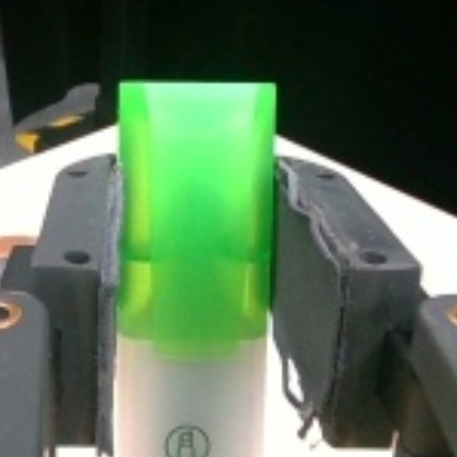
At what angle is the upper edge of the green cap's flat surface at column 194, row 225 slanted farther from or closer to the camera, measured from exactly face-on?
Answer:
10° closer to the camera
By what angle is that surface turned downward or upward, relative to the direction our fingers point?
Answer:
12° upward
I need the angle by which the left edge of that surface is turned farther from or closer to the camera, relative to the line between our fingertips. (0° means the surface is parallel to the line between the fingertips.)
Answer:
2° farther from the camera
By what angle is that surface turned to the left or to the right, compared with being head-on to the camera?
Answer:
3° to the right
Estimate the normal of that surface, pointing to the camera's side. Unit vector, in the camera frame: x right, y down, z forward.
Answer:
(0.10, 0.17, -0.98)
